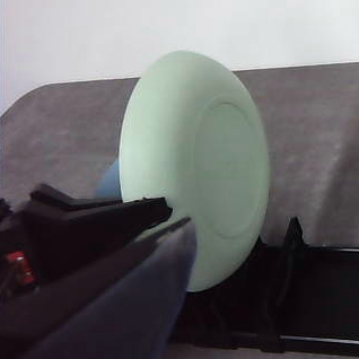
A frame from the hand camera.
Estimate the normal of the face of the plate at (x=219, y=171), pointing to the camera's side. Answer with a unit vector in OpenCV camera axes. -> (0.80, 0.00, -0.60)
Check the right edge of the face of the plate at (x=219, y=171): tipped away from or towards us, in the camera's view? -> away
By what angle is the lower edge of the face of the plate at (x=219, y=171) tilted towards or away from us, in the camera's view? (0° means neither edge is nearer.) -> 0°
